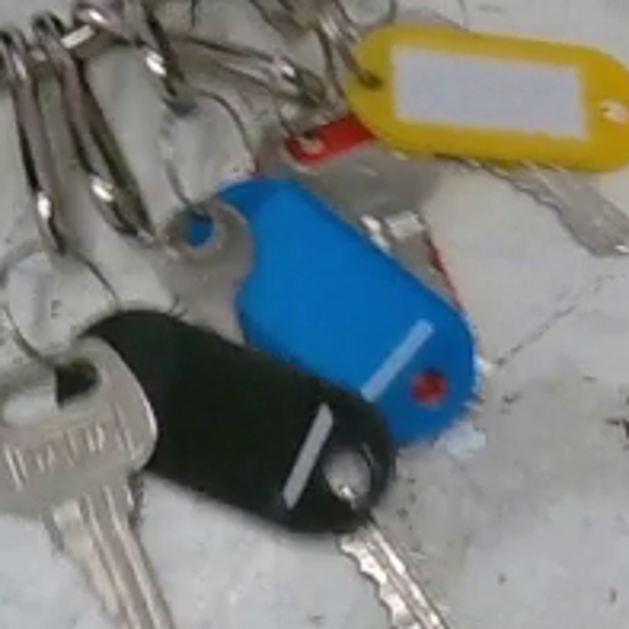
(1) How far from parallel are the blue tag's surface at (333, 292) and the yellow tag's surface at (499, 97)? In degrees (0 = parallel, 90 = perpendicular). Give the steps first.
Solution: Normal (right, down, forward): [-0.33, -0.37, -0.87]
Other normal: [0.03, -0.41, -0.91]
Result: 21 degrees
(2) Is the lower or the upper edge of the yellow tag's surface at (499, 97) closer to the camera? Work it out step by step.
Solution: Normal (right, down, forward): [0.03, -0.41, -0.91]
Result: The lower edge
